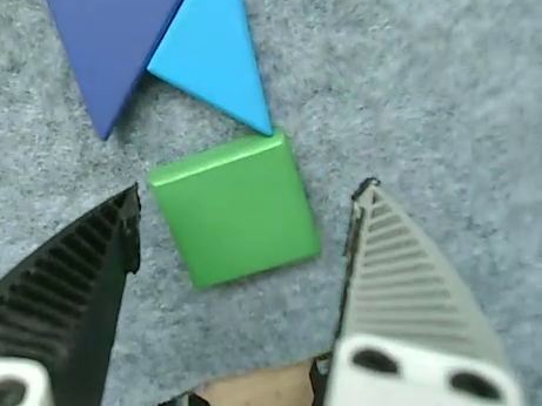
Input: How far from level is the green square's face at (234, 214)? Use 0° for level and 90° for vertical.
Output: 1 deg
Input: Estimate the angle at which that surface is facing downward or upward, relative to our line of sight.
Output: 31 deg down
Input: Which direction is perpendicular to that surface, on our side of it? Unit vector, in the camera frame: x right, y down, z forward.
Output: (0.13, 0.49, -0.86)
